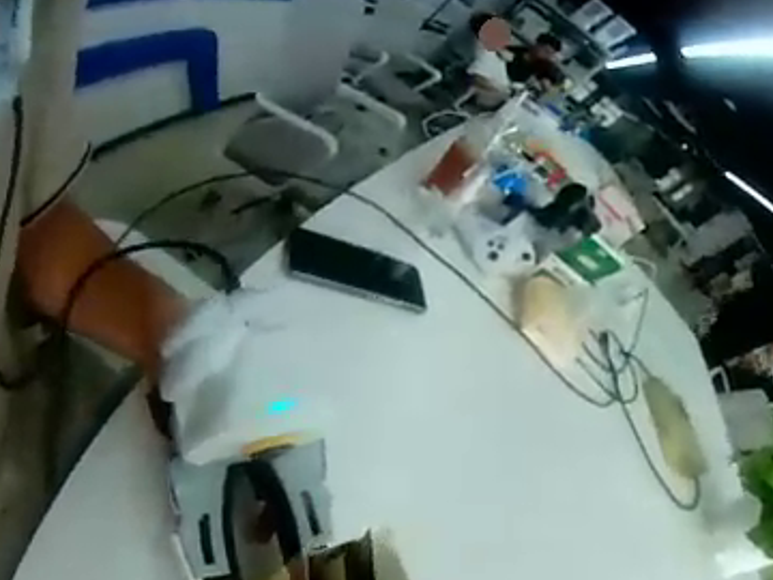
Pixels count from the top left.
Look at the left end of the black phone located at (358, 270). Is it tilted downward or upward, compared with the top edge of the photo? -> upward
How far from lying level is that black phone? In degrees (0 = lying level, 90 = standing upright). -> 0 degrees
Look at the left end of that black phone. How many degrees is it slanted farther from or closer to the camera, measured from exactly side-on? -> closer to the camera by 22 degrees
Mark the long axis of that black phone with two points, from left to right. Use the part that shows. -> (284, 248) and (431, 295)
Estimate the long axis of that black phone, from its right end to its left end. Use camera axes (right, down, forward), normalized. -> [-0.85, -0.30, -0.43]
